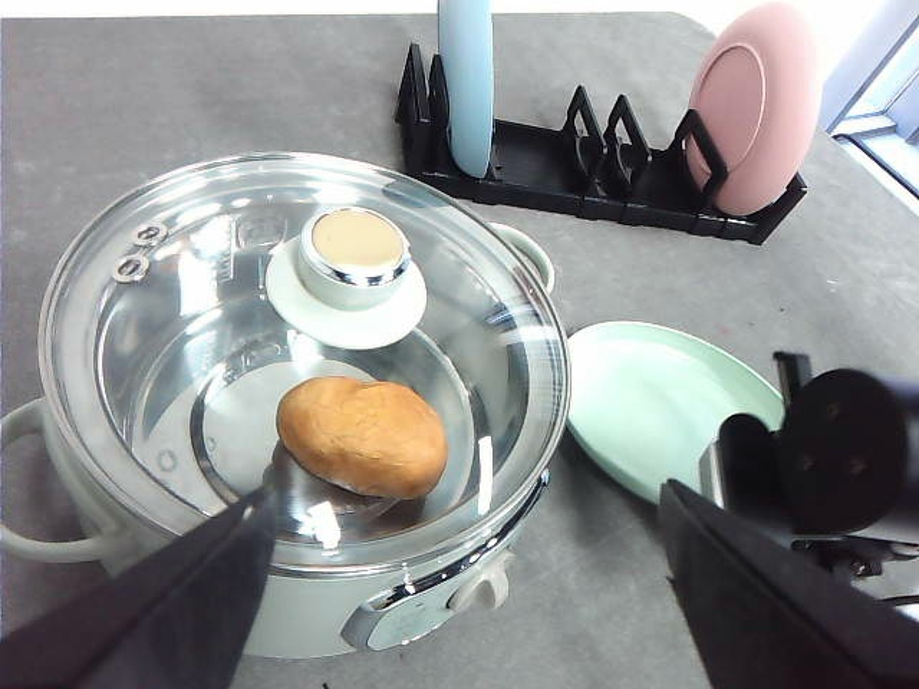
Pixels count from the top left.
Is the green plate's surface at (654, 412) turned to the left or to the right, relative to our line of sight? Right
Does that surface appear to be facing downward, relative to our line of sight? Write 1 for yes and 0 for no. 0
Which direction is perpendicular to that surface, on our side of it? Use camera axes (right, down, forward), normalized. x=0.27, y=-0.60, z=-0.75
